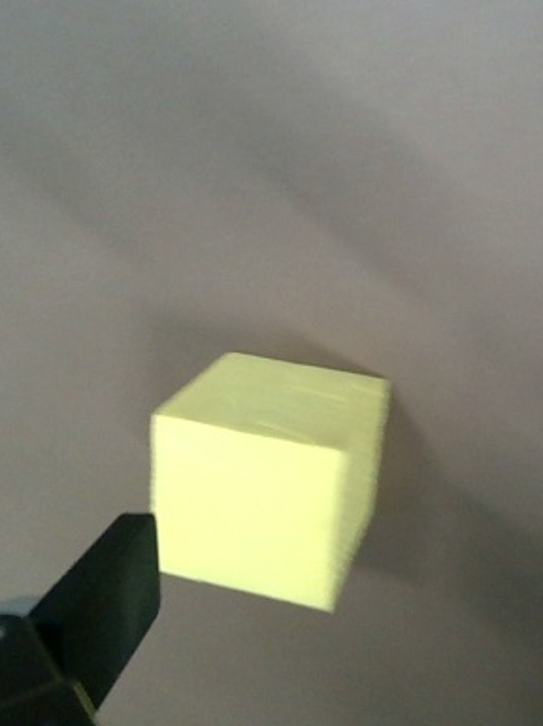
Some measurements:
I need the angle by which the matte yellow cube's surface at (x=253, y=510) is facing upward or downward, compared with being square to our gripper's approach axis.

8 degrees down.

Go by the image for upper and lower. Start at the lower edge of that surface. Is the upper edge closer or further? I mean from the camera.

Closer.

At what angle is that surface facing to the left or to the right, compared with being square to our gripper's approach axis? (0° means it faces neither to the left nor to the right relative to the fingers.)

8 degrees left.

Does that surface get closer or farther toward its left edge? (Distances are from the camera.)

Farther.

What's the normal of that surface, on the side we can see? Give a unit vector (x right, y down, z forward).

(-0.32, 0.33, -0.89)

